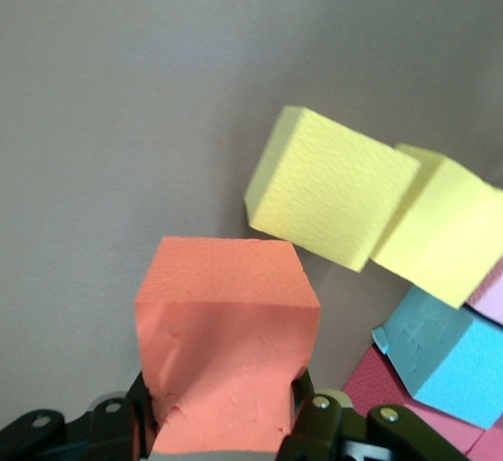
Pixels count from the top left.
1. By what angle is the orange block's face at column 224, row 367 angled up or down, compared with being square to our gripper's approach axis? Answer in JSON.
{"direction": "down", "degrees": 13}
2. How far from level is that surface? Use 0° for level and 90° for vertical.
3 degrees
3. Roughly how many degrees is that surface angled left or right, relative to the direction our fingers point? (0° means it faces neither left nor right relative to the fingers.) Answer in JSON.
{"direction": "right", "degrees": 5}
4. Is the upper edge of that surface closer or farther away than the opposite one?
closer
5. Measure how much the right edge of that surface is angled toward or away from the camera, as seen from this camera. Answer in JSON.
{"direction": "away", "degrees": 3}
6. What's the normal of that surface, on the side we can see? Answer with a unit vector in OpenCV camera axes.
(0.10, 0.33, -0.94)
